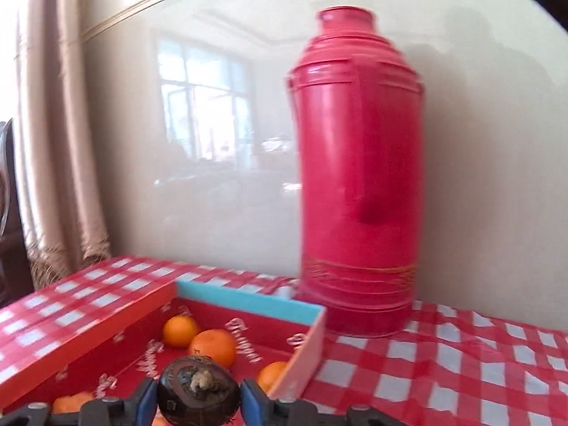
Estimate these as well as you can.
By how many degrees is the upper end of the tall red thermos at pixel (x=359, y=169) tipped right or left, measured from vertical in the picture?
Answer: 3 degrees left.
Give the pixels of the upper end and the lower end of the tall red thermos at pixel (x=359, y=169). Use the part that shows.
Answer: (x=338, y=6) and (x=353, y=335)
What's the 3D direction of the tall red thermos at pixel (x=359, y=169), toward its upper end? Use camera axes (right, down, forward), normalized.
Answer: (-0.05, -0.98, -0.21)
